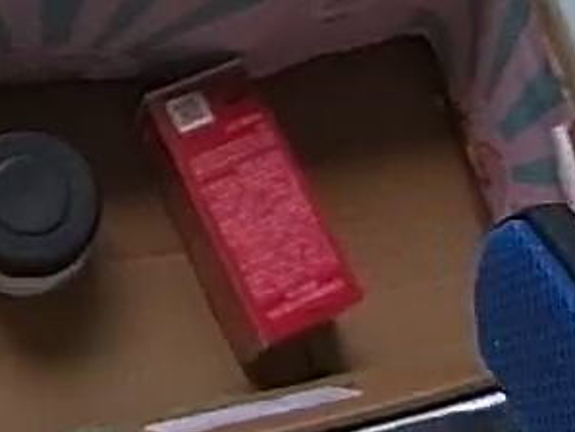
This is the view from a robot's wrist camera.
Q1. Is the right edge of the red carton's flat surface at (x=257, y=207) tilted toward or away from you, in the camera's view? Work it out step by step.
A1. Normal (right, down, forward): (0.23, -0.29, -0.93)
Result: Away.

